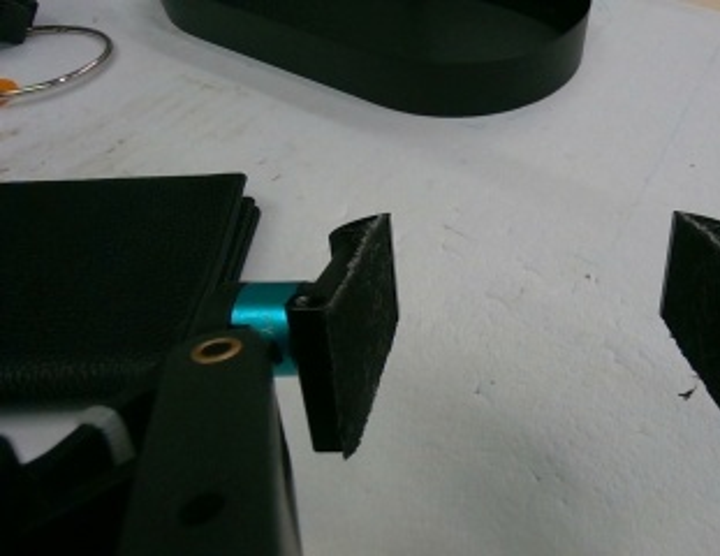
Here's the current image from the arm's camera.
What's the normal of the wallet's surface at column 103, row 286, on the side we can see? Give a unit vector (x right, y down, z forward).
x=-0.18, y=-0.63, z=-0.76
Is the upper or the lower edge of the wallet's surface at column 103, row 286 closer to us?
the lower edge
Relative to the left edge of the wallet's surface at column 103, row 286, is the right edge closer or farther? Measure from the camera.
closer
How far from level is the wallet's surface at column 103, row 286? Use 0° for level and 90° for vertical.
1 degree
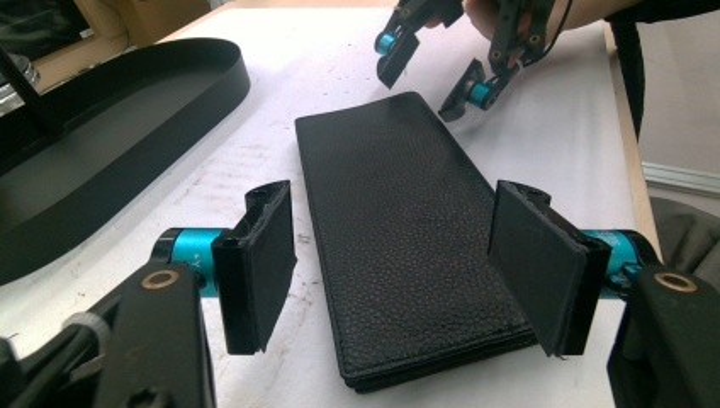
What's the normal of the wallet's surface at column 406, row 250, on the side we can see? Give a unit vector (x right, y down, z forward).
x=-0.12, y=-0.71, z=-0.69
